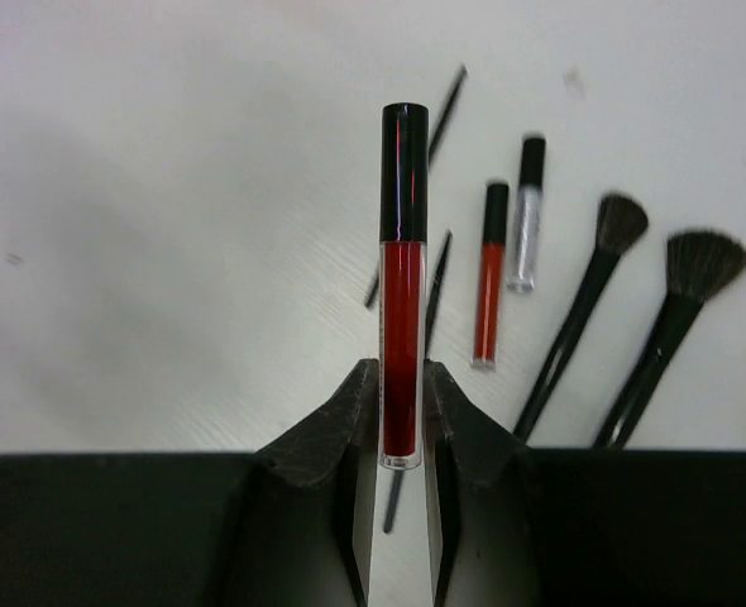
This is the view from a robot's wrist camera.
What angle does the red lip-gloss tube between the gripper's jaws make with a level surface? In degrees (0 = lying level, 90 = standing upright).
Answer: 15°
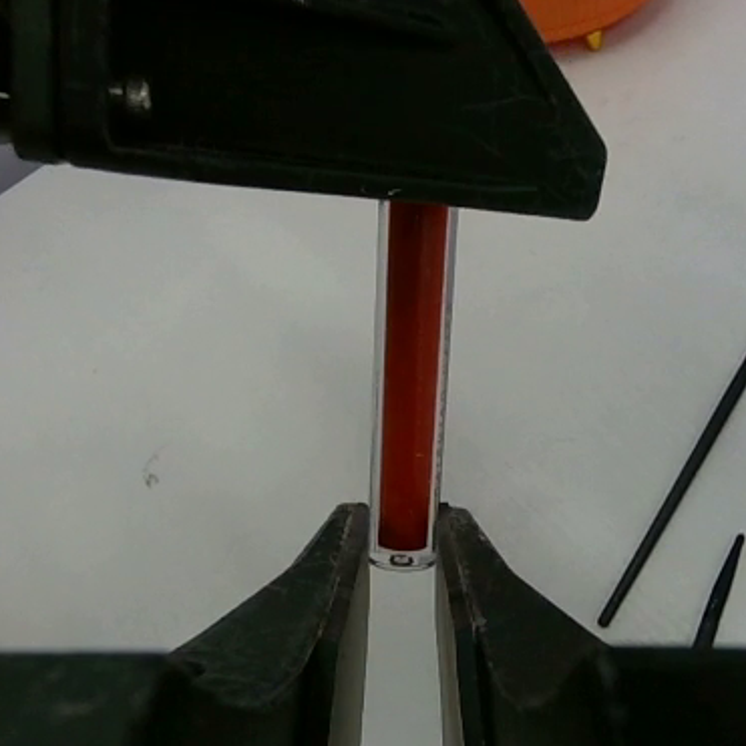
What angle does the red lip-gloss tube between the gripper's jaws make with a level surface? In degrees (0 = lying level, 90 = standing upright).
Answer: 40°
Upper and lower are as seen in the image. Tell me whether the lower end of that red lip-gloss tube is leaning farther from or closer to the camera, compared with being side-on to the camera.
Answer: farther
